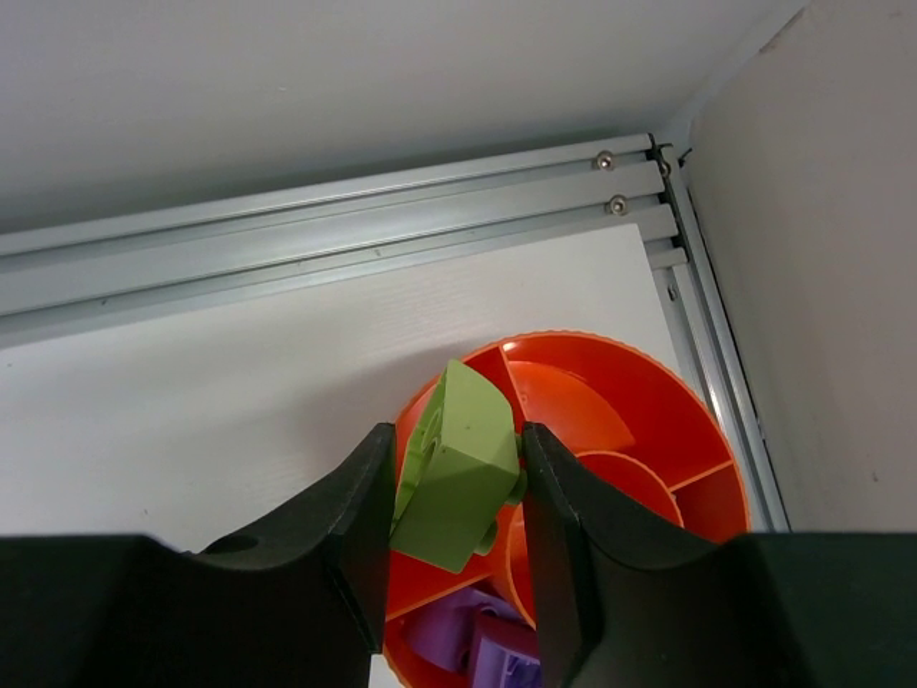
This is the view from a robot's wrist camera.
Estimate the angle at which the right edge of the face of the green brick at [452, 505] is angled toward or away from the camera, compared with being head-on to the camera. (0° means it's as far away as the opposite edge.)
Toward by 1 deg
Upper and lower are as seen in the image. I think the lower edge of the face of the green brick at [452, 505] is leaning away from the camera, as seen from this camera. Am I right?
Yes
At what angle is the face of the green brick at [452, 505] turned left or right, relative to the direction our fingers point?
0 deg
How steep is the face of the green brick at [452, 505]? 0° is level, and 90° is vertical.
32 deg
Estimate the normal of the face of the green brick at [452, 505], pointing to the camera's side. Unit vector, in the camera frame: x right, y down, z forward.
(-0.01, 0.34, -0.94)
